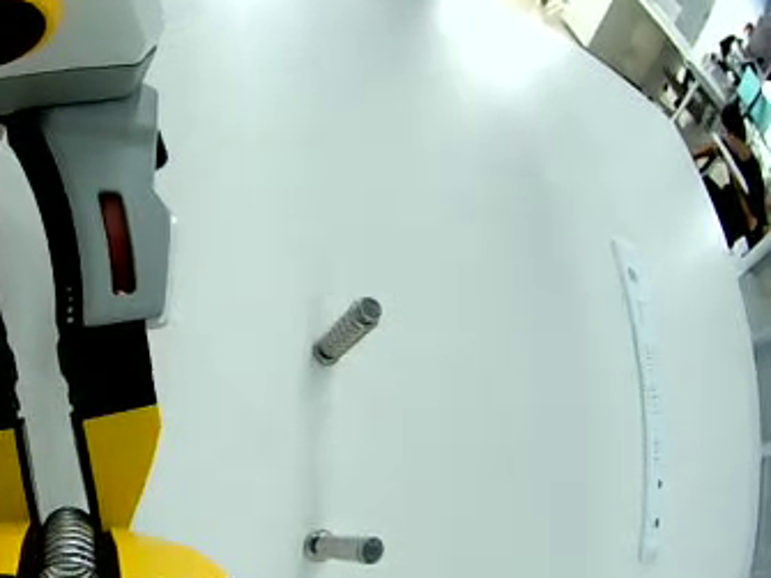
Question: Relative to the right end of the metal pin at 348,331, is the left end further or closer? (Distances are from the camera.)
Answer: further

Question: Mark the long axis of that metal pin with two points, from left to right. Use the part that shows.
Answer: 318,360 and 377,301

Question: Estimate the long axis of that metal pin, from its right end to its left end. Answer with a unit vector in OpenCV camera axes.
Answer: x=-0.46, y=0.46, z=0.76

